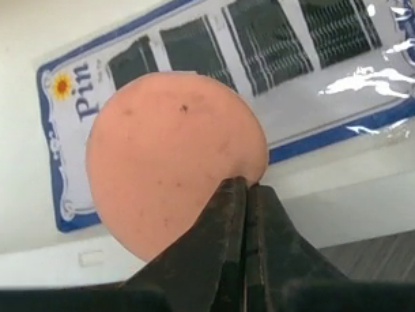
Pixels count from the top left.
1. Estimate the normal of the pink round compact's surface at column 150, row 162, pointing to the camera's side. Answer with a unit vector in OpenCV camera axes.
[-0.33, -0.02, -0.94]
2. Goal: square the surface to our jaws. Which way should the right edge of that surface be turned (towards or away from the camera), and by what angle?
turn it 15 deg away from the camera
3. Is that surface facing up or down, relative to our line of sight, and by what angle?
1 deg up
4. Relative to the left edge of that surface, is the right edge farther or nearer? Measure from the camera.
nearer
